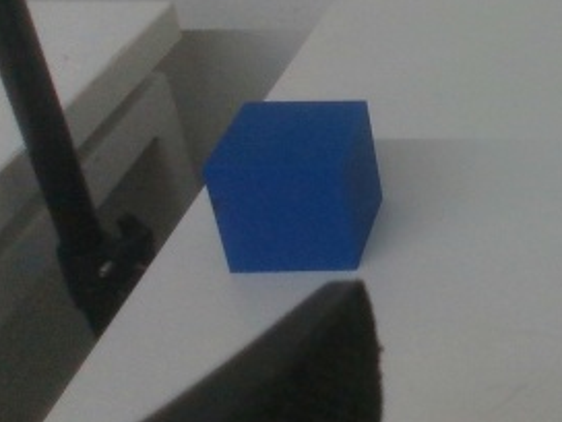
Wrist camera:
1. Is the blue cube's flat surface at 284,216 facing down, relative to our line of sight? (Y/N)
Y
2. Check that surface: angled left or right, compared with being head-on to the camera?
Left.
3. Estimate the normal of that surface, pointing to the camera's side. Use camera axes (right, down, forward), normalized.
(-0.24, 0.62, -0.74)
